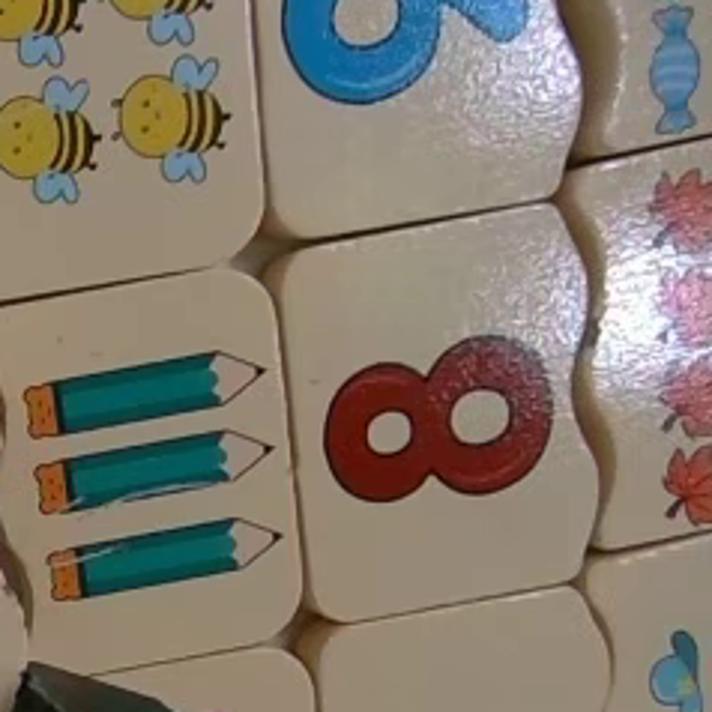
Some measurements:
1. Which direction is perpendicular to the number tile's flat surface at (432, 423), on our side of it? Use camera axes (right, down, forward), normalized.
x=0.46, y=0.01, z=-0.89
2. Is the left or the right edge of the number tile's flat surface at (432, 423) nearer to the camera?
left
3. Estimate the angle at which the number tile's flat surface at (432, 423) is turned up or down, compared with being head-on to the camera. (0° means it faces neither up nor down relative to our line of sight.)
down by 4 degrees
